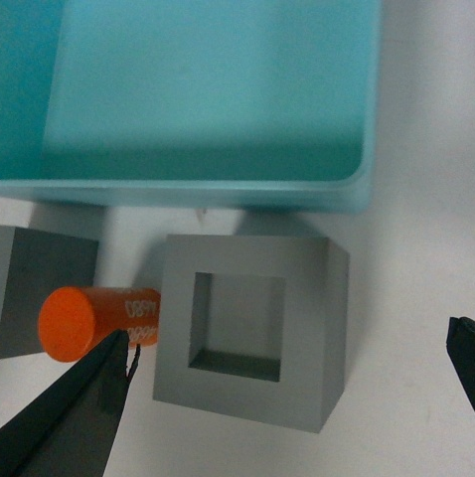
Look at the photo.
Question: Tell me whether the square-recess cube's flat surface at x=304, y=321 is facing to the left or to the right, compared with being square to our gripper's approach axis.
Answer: Left

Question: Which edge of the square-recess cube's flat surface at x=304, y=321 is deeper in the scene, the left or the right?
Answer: Left

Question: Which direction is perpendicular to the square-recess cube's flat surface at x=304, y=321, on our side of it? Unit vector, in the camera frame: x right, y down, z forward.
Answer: (-0.38, -0.17, -0.91)

